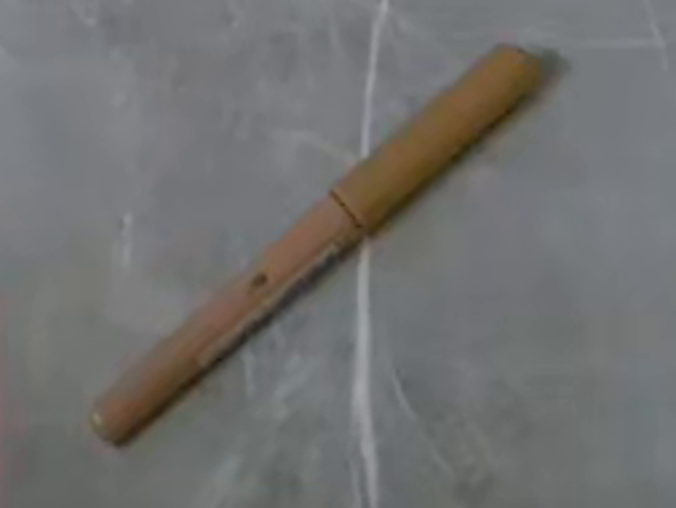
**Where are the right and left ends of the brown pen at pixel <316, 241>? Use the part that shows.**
<538, 48> and <96, 432>

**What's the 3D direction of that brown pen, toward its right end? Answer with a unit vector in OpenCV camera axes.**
x=0.77, y=-0.64, z=0.10

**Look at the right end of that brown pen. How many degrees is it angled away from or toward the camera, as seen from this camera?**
5° away

